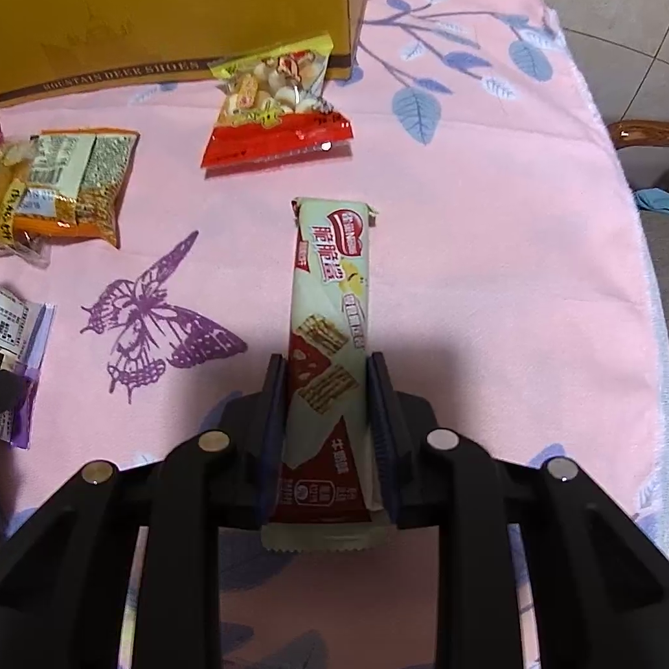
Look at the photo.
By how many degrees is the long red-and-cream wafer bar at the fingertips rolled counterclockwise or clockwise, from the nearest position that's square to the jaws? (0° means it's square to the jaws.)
2 deg clockwise.
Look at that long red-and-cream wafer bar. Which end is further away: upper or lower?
The upper end.
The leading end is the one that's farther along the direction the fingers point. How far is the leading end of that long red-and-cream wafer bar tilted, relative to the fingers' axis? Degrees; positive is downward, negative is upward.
-52
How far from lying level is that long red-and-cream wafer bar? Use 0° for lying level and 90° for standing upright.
3 deg.
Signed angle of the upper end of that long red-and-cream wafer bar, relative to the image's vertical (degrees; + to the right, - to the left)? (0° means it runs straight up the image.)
2
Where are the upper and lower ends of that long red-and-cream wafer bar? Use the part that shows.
(333,198) and (323,553)
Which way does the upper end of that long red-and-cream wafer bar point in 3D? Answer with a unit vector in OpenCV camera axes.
[0.02, -0.97, 0.23]
